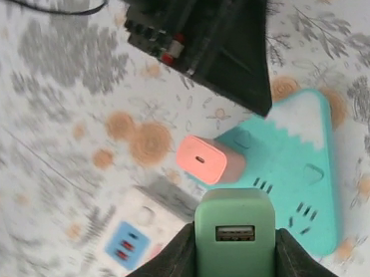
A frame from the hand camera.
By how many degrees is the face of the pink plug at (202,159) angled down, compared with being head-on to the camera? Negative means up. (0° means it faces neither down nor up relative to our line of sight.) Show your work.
Normal (right, down, forward): [-0.48, -0.10, -0.87]
Result: -3

